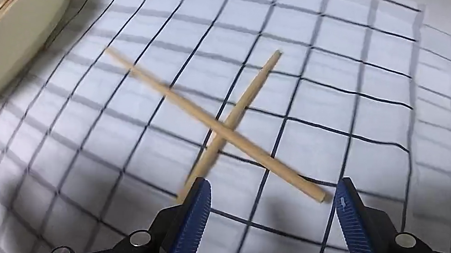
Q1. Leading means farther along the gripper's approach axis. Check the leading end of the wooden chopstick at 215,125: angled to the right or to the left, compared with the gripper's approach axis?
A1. to the left

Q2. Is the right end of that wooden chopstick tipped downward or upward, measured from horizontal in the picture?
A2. downward

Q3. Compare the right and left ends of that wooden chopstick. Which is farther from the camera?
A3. the left end

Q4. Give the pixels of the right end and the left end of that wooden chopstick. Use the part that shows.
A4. 328,198 and 106,47

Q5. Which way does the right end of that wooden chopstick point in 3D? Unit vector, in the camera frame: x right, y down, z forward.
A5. [0.76, 0.51, -0.40]

